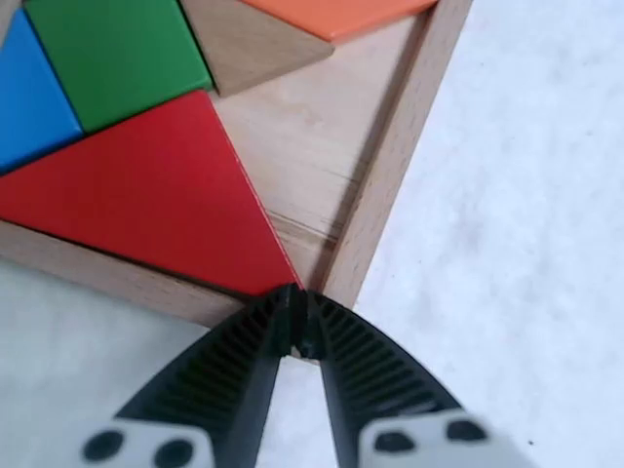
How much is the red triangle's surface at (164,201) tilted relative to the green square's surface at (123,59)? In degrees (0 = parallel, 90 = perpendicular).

2°

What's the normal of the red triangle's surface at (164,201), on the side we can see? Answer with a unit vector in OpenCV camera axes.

x=0.13, y=0.02, z=-0.99

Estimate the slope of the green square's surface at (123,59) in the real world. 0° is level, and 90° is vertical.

3°

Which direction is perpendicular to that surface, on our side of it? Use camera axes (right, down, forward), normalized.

x=0.14, y=0.05, z=-0.99

